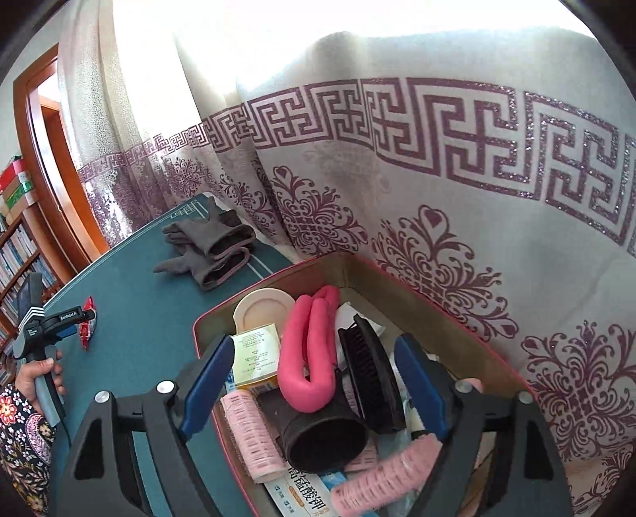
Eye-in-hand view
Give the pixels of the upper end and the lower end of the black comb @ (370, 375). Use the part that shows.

(352, 316) and (387, 434)

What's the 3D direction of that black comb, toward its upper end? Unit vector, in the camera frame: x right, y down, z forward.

[-0.12, -0.52, 0.85]

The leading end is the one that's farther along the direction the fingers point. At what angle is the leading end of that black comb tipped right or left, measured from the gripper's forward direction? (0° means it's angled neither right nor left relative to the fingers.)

6 degrees left

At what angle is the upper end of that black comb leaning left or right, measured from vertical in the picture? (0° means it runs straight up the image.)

16 degrees left

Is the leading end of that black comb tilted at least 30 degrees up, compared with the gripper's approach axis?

No

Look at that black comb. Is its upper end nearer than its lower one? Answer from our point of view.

No

